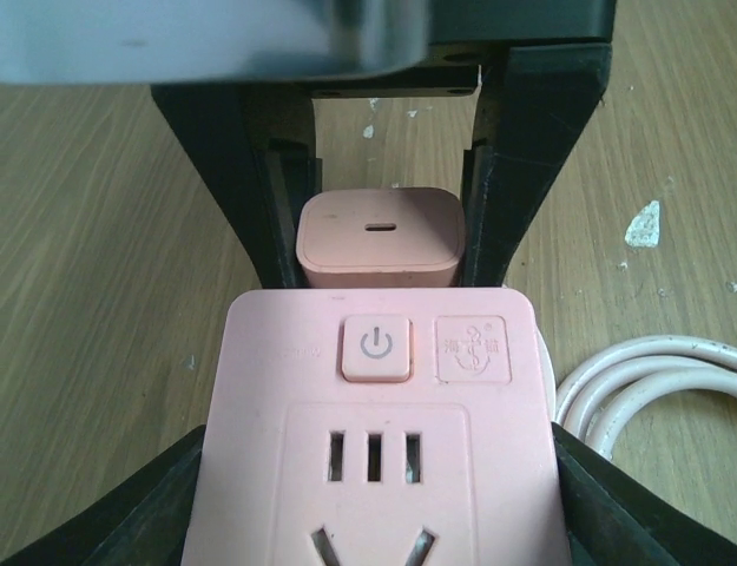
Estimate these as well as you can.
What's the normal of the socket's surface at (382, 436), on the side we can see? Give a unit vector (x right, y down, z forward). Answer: (-0.06, -0.50, -0.86)
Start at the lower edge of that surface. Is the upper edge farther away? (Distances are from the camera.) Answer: Yep.
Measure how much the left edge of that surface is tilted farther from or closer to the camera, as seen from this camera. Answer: Farther by 2°.
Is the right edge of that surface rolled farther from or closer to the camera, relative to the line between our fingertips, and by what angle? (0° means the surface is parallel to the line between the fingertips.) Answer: Closer by 2°.
